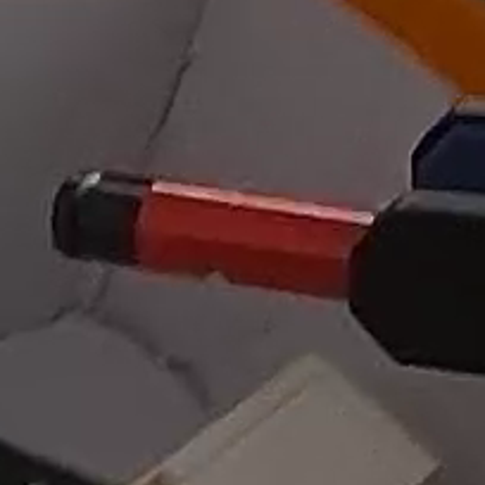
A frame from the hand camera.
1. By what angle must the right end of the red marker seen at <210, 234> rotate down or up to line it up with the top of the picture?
Turn it 9 degrees up
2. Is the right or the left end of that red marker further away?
Left
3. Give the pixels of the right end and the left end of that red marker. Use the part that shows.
<366, 259> and <53, 208>
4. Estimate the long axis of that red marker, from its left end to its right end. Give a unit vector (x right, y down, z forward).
(0.93, 0.15, -0.34)
